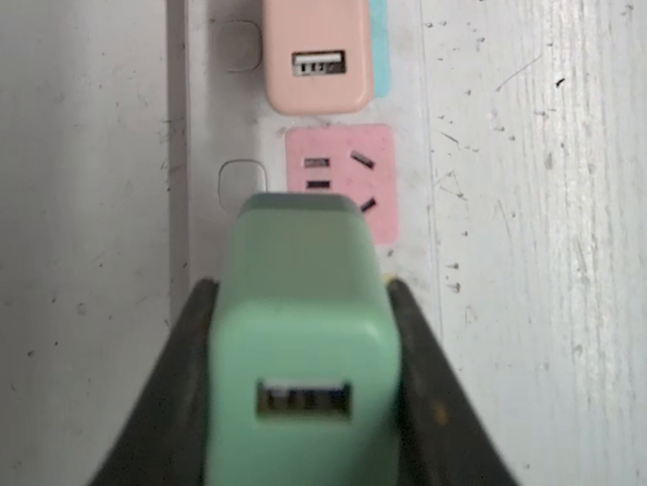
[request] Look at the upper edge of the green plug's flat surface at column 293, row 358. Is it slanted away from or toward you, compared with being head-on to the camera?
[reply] Toward
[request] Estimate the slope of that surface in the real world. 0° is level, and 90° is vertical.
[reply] 16°
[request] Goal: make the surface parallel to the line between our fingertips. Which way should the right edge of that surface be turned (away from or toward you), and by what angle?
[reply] Turn it 2° away from me
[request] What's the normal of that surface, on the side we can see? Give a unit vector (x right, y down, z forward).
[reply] x=0.02, y=0.54, z=-0.84
